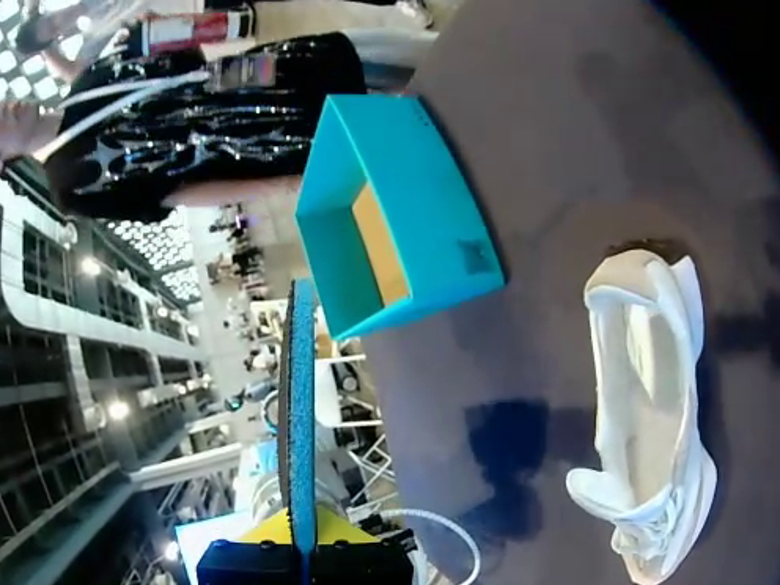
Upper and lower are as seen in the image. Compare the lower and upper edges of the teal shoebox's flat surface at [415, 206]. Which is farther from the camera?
upper

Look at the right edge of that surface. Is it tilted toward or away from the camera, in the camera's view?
away

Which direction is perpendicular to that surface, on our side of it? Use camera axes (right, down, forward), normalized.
[0.39, -0.27, -0.88]

